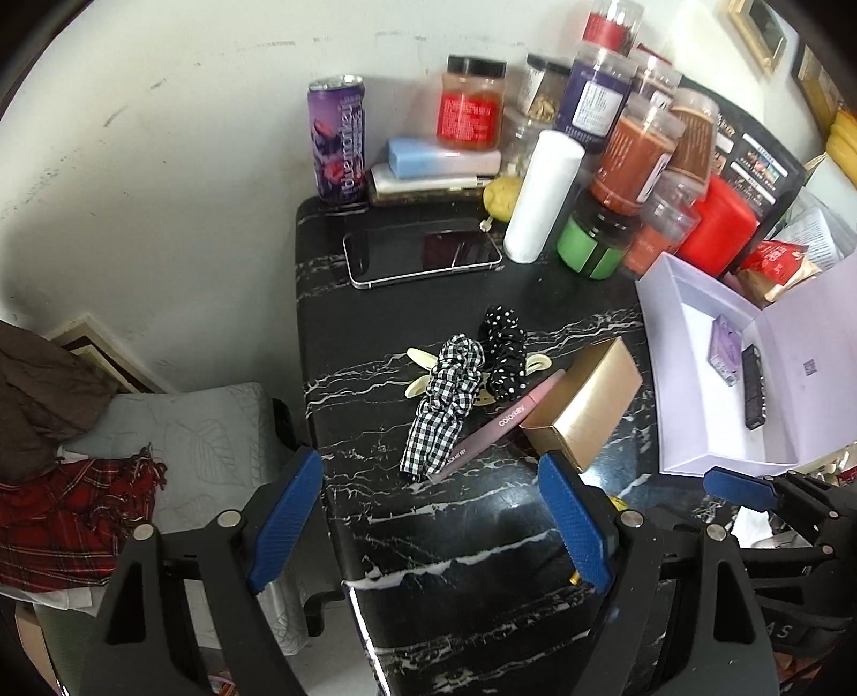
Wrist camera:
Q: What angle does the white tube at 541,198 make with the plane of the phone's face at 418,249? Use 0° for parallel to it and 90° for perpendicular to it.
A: 89°
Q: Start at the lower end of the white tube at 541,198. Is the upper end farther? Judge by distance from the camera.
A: Nope
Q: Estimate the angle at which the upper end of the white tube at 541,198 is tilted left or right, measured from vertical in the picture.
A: Right by 21°
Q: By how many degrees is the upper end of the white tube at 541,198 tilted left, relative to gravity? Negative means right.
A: 0
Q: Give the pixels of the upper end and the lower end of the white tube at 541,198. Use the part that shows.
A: 565,134 and 516,262
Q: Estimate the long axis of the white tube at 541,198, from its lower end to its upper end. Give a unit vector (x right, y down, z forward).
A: x=0.09, y=-0.49, z=-0.87
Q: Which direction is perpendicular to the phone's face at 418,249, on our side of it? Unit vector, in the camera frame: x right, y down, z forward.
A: x=0.08, y=-0.51, z=-0.85
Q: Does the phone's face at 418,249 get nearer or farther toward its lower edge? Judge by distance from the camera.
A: Nearer
